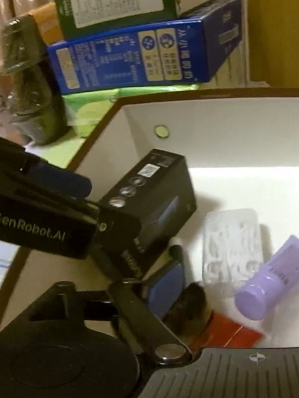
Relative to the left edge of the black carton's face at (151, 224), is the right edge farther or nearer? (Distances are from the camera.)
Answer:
Farther
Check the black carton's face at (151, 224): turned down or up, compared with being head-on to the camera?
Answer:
Down
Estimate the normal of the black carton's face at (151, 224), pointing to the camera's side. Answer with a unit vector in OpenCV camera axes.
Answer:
x=0.72, y=0.27, z=-0.63
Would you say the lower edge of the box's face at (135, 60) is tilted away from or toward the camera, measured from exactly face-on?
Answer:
Away
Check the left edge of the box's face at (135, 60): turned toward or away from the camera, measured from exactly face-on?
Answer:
Away
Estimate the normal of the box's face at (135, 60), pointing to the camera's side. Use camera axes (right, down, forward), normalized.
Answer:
x=-0.39, y=0.71, z=-0.58
